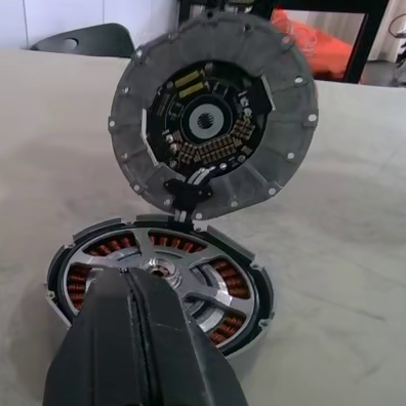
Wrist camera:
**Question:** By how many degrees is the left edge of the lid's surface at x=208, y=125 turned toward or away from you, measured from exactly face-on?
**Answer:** 4° away from me.

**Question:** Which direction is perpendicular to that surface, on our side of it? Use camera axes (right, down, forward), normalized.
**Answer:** x=-0.08, y=0.18, z=-0.98

